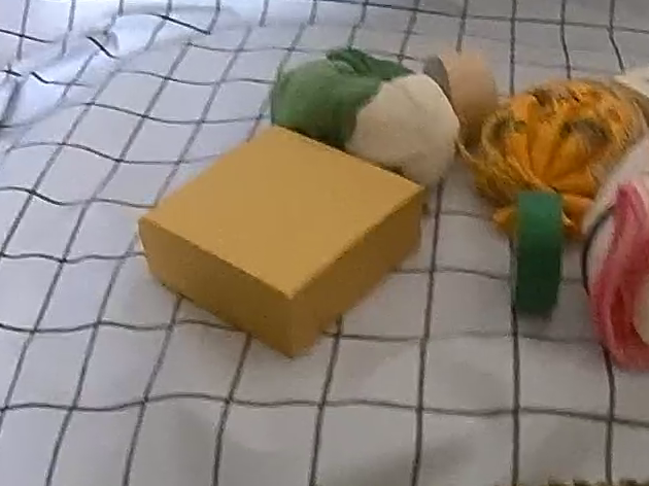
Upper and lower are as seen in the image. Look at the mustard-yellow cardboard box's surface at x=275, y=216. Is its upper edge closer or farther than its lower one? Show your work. Normal (right, down, forward): (-0.03, -0.75, -0.66)
Result: farther
